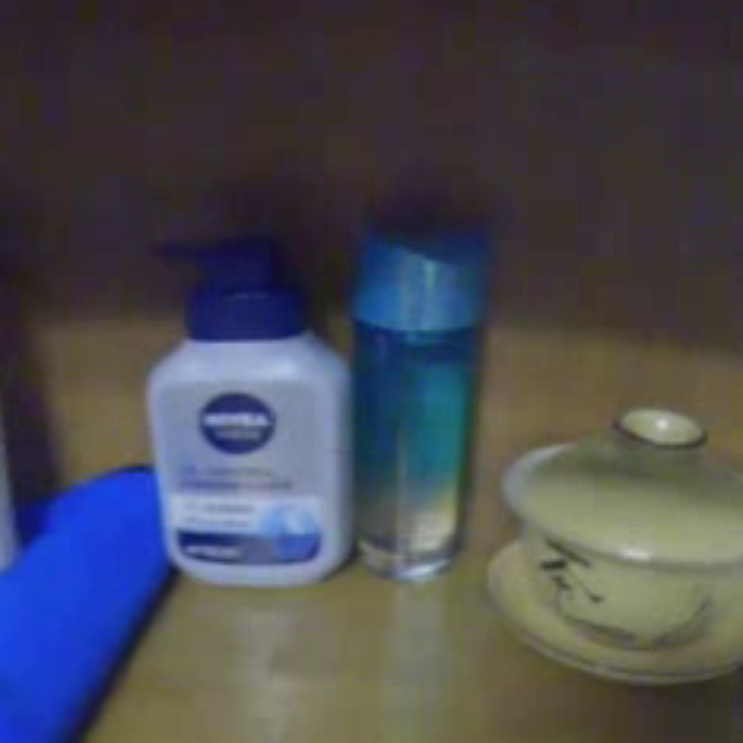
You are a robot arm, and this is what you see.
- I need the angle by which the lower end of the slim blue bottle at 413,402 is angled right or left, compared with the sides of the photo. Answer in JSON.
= {"direction": "left", "degrees": 2}
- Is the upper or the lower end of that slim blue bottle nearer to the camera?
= The upper end.
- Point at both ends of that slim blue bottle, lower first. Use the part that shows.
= 407,579 and 420,230
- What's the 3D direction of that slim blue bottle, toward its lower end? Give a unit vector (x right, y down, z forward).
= [0.01, 0.90, 0.43]
